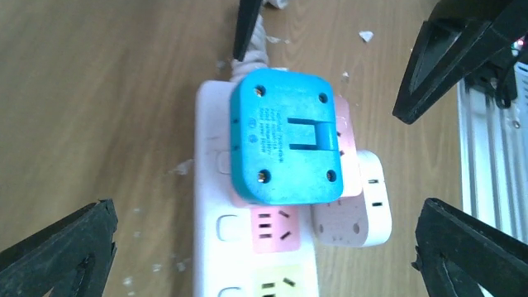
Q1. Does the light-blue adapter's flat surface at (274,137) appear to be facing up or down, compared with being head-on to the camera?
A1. up

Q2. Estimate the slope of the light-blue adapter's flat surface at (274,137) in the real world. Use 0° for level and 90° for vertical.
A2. 7 degrees

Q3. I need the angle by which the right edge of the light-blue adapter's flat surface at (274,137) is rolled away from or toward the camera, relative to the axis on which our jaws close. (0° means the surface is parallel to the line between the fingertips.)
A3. 26 degrees away

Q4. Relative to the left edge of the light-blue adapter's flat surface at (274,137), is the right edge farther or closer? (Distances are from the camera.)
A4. farther

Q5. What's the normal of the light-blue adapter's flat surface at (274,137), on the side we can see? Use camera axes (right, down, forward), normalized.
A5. (0.43, -0.19, -0.88)

